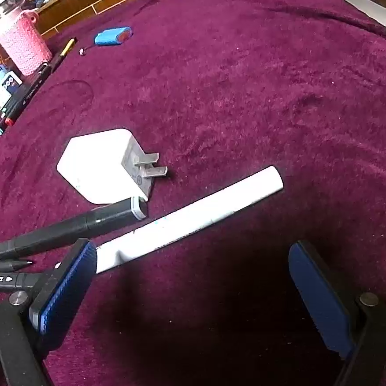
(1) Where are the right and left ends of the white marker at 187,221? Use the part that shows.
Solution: 279,175 and 92,263
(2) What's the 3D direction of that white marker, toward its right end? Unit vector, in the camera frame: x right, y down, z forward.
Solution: (0.90, -0.44, -0.06)
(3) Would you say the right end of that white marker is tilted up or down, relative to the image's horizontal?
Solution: up
